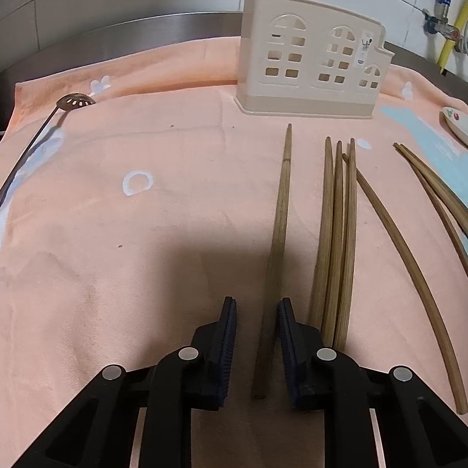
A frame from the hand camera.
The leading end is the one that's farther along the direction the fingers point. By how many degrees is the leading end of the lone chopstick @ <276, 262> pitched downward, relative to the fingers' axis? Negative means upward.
-38

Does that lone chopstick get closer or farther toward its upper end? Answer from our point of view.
Farther

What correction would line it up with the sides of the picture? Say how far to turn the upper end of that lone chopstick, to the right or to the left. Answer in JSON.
{"turn": "left", "degrees": 6}

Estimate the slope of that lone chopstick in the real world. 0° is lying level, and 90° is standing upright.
0 deg

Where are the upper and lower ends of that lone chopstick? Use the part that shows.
<289, 124> and <258, 399>

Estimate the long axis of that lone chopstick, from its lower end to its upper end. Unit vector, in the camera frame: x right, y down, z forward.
[0.19, -0.78, 0.60]

